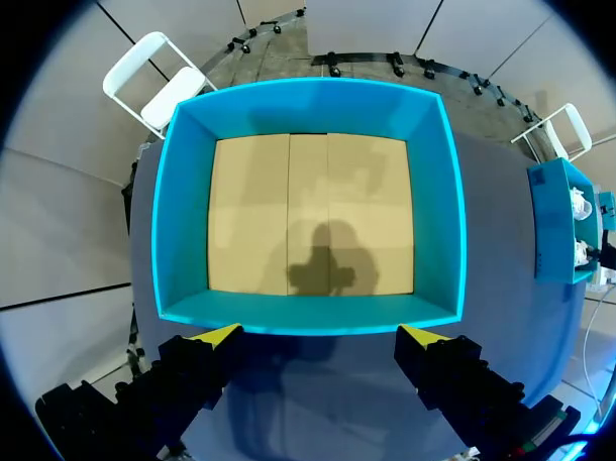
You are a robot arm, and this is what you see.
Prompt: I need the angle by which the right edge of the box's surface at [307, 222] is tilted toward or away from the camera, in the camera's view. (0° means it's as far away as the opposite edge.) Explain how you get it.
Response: Normal (right, down, forward): [-0.06, -0.07, -1.00]
Result: toward by 3 deg

